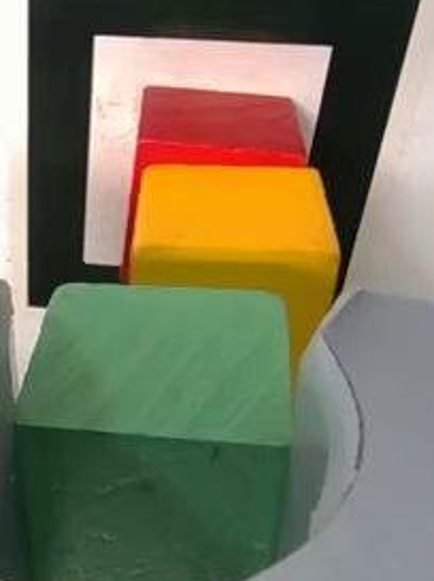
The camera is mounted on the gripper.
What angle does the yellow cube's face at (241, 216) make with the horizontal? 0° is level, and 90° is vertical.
85 degrees
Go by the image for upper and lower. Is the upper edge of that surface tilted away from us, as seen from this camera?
Yes
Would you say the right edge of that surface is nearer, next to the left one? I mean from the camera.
No
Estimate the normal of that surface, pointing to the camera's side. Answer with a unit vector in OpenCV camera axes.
(0.10, -0.80, -0.60)
